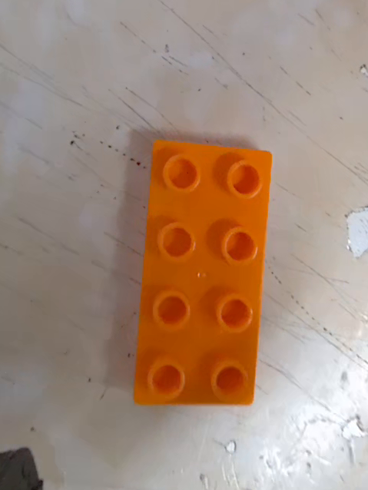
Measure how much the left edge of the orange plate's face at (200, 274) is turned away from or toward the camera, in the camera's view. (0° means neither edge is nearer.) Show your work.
Normal (right, down, forward): [0.07, 0.09, -0.99]
Result: Toward by 6 degrees
